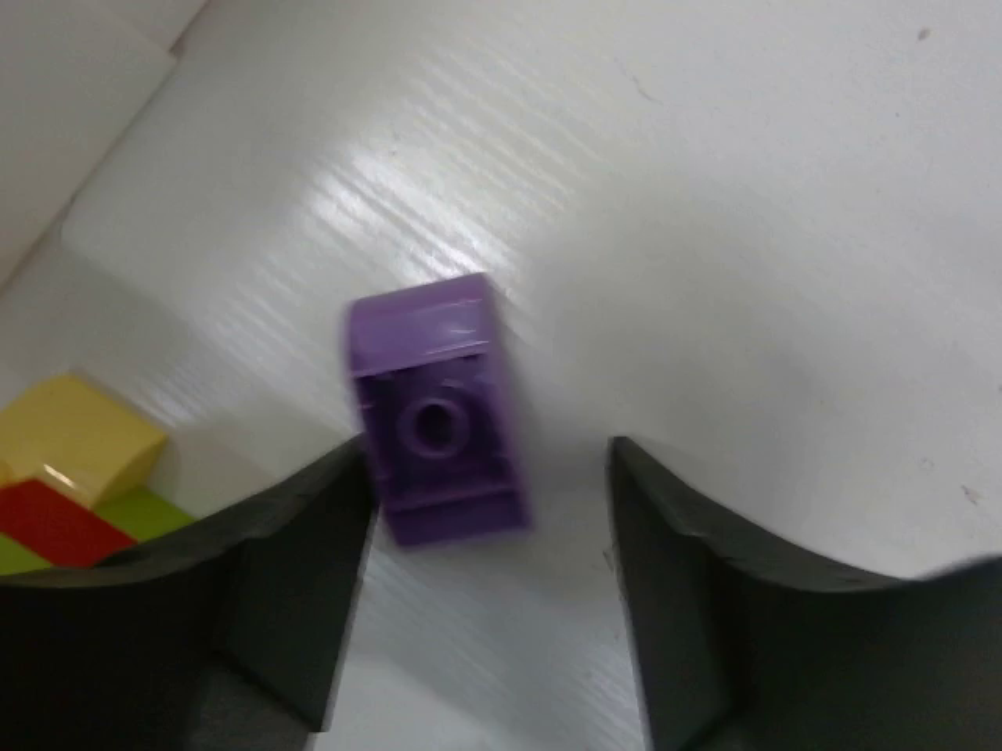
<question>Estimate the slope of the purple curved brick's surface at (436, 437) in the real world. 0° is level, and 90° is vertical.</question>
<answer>4 degrees</answer>
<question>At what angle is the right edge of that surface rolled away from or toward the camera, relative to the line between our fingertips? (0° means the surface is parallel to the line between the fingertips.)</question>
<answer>0 degrees</answer>
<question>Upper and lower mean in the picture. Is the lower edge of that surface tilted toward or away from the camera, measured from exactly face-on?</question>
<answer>Away from the camera</answer>
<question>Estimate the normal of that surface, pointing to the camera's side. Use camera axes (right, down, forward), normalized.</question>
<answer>(-0.02, 0.17, -0.99)</answer>
